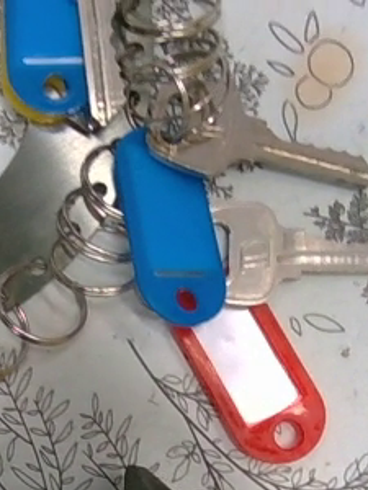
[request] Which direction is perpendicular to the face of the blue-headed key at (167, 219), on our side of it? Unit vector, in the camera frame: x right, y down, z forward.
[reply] x=0.27, y=-0.41, z=-0.87
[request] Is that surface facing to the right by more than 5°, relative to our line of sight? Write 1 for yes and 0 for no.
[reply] 1
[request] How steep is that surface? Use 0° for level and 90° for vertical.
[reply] 17°
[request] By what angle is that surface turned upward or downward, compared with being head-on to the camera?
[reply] 27° up
